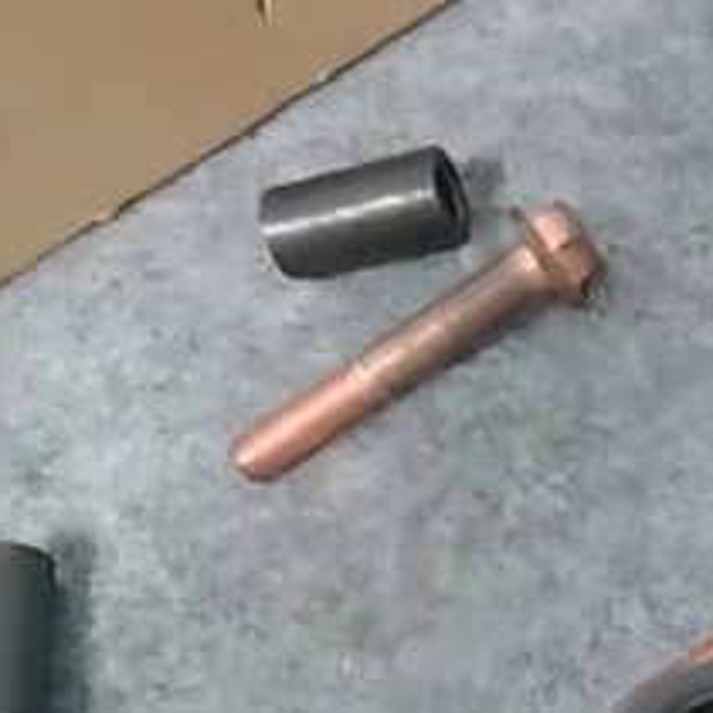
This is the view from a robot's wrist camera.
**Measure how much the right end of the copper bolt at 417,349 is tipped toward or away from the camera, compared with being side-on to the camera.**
Toward the camera by 11°

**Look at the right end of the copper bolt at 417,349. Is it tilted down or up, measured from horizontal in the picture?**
Up

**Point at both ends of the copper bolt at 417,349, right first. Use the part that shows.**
589,234 and 238,470

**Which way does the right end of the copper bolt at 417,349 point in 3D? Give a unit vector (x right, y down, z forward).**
[0.79, -0.57, -0.22]

